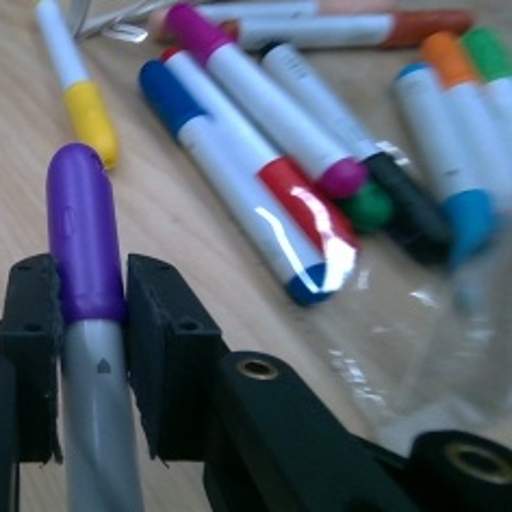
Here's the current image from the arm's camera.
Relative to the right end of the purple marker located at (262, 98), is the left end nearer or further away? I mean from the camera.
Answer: further away
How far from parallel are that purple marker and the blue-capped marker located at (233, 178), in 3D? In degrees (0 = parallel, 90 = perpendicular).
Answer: 2°
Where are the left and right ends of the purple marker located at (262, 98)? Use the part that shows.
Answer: (171, 8) and (356, 192)
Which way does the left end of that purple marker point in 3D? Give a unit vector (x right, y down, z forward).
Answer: [-0.52, -0.76, 0.40]
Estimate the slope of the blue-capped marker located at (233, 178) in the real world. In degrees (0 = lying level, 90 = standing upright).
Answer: 1°
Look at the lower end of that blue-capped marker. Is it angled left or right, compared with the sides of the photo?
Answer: right
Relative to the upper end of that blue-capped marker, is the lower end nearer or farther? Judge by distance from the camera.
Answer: nearer
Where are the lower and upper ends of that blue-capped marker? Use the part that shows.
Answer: (326, 297) and (144, 66)
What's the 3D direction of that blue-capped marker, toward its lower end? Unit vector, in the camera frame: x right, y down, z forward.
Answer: [0.52, 0.77, -0.36]
